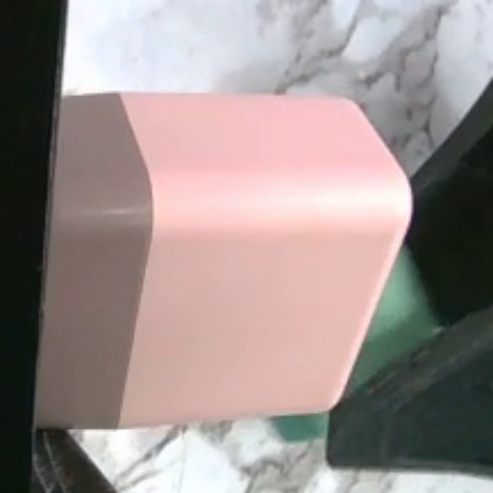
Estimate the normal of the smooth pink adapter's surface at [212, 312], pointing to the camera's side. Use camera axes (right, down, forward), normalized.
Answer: x=0.30, y=0.62, z=-0.72
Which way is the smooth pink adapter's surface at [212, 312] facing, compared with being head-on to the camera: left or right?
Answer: Right.
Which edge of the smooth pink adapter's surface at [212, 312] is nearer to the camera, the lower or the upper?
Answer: The upper edge.
